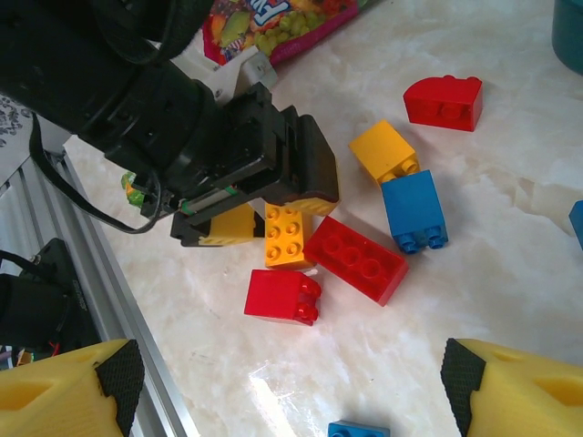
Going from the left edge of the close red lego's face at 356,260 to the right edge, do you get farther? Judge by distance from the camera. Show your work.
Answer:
Normal (right, down, forward): x=-0.47, y=-0.35, z=-0.81
Result: no
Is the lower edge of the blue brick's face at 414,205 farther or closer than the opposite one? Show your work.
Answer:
Normal (right, down, forward): x=-0.44, y=-0.38, z=-0.81
Result: closer
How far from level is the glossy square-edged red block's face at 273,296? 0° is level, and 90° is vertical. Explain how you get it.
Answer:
Normal (right, down, forward): x=-0.44, y=-0.37, z=-0.82
Up: x=-0.43, y=-0.38, z=-0.82
Result: 1 degree
